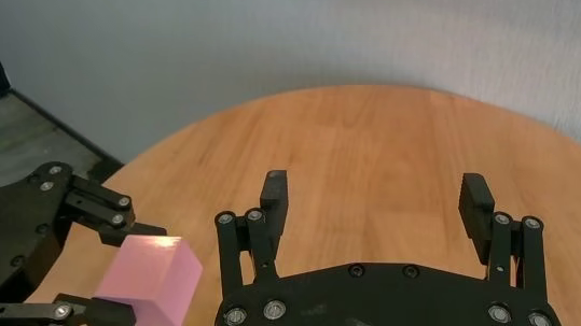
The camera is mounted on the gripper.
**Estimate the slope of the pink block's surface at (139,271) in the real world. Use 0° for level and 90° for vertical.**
14 degrees

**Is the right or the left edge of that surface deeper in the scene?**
the left edge

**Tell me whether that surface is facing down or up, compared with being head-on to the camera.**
up

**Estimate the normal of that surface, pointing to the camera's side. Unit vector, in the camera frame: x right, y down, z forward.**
(-0.20, -0.60, -0.77)

